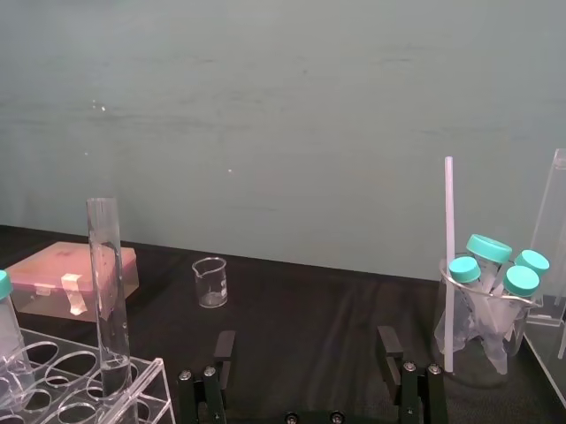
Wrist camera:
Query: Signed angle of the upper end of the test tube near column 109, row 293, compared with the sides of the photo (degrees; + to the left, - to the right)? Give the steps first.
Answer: Ends: upper column 101, row 198; lower column 118, row 397
Result: 5
